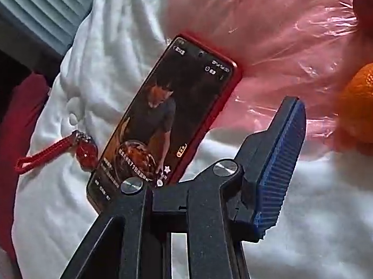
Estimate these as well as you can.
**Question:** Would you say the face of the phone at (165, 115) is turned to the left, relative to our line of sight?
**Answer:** yep

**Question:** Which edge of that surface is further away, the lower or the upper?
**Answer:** the upper edge

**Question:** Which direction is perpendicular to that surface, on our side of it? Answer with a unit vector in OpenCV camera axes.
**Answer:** (-0.58, -0.26, -0.77)

